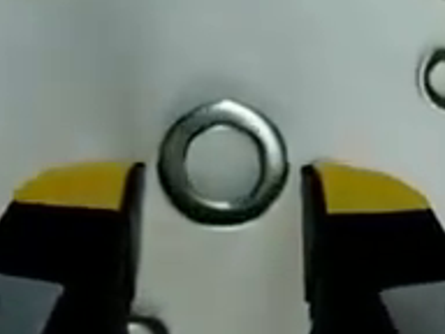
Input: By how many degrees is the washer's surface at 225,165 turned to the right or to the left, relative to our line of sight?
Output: Right by 3 degrees.
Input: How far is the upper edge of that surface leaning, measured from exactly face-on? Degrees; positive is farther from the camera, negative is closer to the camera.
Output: -3
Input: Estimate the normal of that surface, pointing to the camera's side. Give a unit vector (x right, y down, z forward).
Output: (0.05, 0.05, -1.00)
